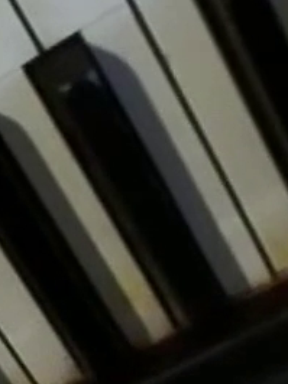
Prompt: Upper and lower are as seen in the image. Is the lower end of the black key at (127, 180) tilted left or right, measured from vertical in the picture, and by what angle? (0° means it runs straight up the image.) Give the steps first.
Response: Ends: lower (204, 318); upper (53, 47)
Result: 29° right

